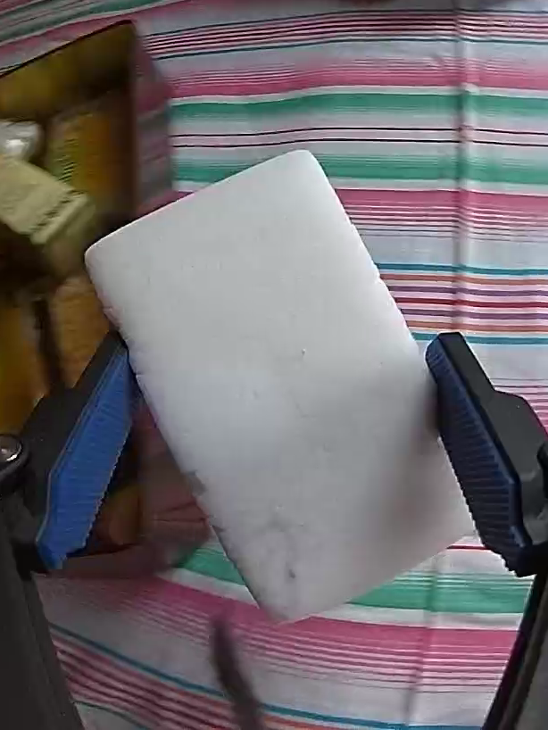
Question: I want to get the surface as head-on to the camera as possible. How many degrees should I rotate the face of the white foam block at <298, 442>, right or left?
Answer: turn it left by 4 deg

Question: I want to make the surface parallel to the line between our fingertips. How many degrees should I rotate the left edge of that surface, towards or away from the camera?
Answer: turn it away from the camera by 2 deg

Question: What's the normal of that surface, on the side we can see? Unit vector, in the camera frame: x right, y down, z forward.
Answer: (0.02, 0.00, -1.00)

